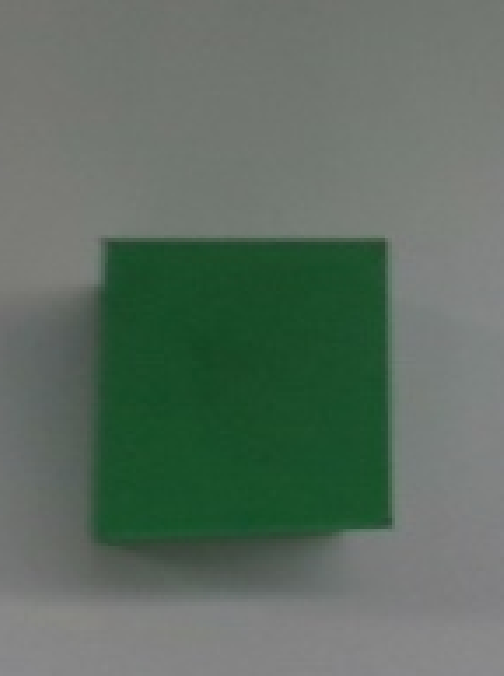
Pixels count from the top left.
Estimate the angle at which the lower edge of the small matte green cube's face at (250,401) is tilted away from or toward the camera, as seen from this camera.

0 deg

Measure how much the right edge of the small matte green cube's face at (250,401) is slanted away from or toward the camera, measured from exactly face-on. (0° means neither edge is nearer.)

away from the camera by 4 deg

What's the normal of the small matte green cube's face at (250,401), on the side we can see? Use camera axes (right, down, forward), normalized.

x=0.08, y=-0.04, z=-1.00

